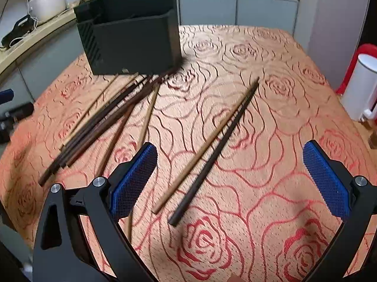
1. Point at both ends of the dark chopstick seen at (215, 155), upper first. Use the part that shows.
(258, 82) and (170, 225)
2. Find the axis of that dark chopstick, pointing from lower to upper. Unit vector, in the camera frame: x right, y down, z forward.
x=0.54, y=-0.70, z=0.46
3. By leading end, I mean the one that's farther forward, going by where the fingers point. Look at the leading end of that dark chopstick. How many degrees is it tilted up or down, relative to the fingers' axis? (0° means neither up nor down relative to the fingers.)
up by 22°
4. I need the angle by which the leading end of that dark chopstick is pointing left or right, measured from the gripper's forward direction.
right by 25°
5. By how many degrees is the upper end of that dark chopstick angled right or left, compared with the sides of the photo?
right by 32°
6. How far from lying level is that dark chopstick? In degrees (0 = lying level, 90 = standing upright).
1°
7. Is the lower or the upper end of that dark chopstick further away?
the upper end
